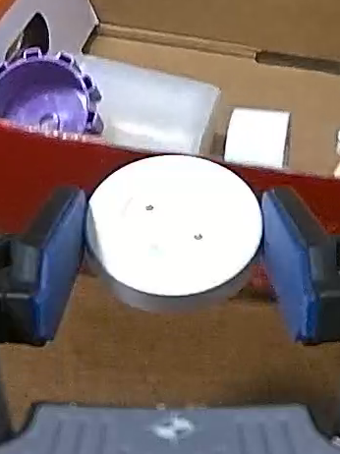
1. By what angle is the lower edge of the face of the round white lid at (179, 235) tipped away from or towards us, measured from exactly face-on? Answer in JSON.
{"direction": "towards", "degrees": 36}
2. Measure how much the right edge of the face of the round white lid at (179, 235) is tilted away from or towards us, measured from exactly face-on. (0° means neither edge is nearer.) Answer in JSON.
{"direction": "away", "degrees": 3}
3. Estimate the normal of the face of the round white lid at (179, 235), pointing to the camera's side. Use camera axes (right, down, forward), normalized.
(0.03, -0.60, -0.80)
